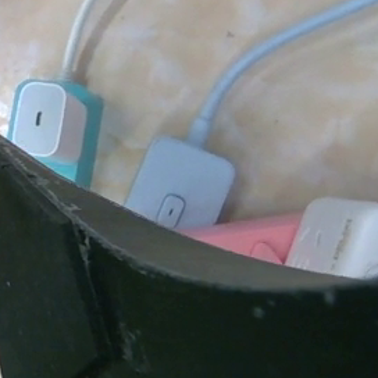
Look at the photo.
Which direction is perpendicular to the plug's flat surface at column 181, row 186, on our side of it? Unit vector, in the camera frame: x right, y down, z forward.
(0.15, -0.03, -0.99)

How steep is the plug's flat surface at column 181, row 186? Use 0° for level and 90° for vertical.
17°.

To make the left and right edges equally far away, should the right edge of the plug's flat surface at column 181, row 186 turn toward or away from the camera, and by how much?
Turn it toward the camera by 8°.

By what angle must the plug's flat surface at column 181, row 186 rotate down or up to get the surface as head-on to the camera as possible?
Turn it down by 2°.

